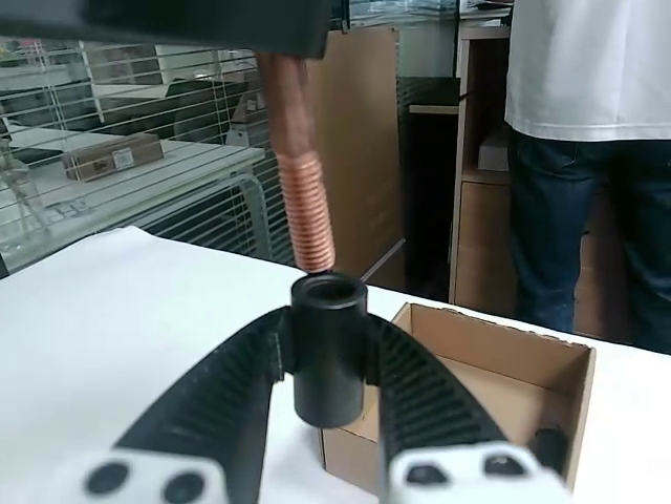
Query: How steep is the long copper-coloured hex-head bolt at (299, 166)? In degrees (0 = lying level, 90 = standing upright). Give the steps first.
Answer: Ends: upper (280, 49); lower (316, 272)
Axis, lower to upper (right, down, forward): (-0.11, -0.83, -0.55)
Up: (-0.07, -0.90, -0.44)
Result: 82 degrees
